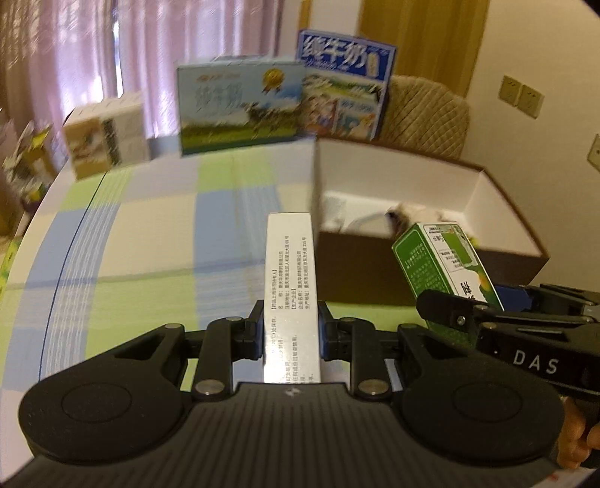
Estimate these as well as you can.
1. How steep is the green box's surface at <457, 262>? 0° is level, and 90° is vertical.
14°
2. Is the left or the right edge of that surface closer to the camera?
the left edge
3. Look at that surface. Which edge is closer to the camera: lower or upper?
the lower edge
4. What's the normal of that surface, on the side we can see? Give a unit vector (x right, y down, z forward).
x=0.32, y=-0.55, z=-0.77
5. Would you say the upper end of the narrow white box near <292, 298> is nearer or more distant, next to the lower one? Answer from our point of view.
more distant
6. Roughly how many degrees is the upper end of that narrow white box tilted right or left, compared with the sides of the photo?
left by 1°
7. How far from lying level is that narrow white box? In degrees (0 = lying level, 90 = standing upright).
10°
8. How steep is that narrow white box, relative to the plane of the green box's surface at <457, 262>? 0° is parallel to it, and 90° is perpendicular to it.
1°
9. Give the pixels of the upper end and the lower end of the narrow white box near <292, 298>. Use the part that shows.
<290, 212> and <294, 383>
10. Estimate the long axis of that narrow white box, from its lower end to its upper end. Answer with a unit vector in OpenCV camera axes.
x=-0.04, y=-0.83, z=0.56
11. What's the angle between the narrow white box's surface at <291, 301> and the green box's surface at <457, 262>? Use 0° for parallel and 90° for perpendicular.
19°
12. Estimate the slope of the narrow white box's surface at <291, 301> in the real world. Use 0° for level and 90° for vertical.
13°
